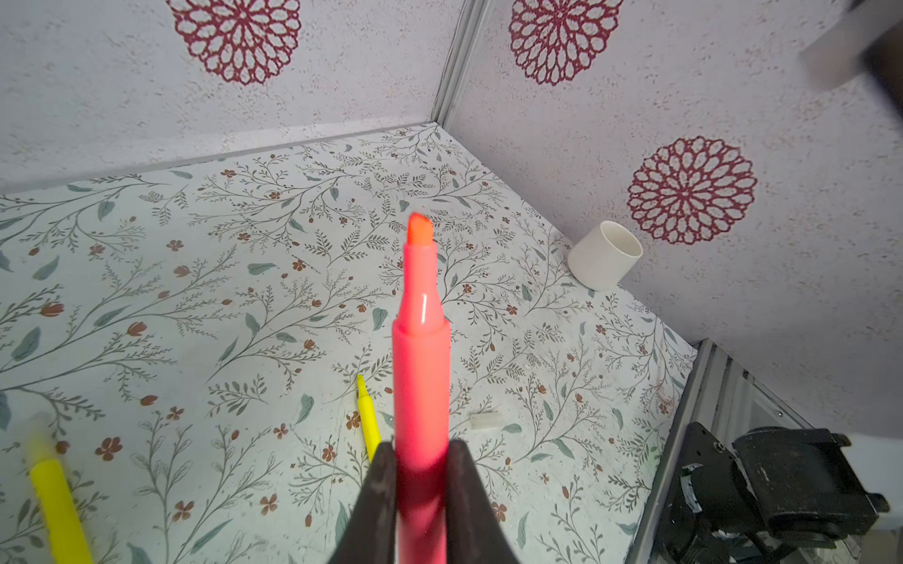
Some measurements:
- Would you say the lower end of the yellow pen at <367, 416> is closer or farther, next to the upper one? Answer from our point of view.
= closer
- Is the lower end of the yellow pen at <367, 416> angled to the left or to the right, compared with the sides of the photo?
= to the right
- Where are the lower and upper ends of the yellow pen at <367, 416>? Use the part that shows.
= <376, 460> and <359, 374>
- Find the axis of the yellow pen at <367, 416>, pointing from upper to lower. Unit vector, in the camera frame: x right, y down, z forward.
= x=0.36, y=0.78, z=-0.51
